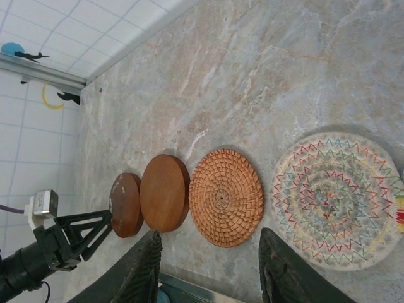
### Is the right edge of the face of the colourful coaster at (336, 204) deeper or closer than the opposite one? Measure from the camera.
closer

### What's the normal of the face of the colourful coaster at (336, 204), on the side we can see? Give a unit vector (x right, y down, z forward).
x=-0.71, y=-0.13, z=-0.69

